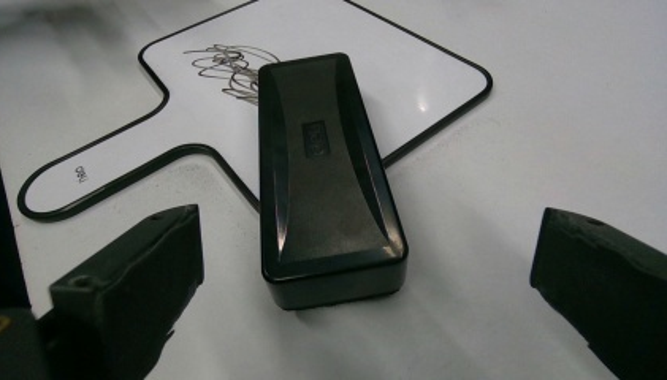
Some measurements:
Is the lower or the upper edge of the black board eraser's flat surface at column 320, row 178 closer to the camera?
lower
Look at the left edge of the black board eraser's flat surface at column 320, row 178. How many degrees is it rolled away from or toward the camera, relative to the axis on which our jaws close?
6 degrees away
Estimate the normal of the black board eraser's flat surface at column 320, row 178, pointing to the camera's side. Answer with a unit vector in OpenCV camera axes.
x=-0.08, y=-0.58, z=-0.81
